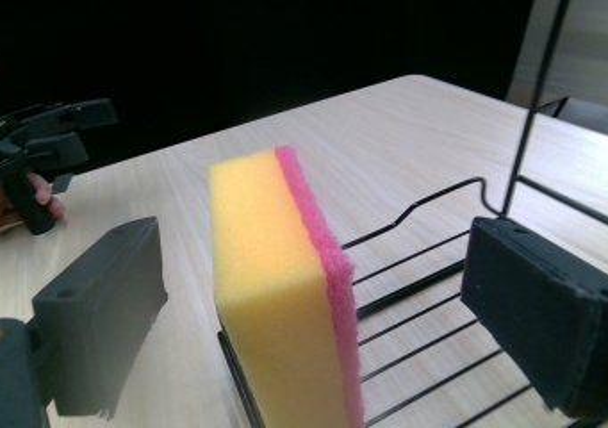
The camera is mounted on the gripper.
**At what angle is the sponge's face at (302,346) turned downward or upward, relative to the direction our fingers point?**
downward by 10°

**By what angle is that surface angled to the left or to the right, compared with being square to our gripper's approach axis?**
to the right by 7°

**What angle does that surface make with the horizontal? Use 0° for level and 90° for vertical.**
83°

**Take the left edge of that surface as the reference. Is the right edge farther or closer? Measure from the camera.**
farther

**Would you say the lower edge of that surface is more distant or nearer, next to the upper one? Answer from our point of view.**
more distant

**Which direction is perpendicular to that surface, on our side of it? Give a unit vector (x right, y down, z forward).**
(0.19, 0.46, -0.87)

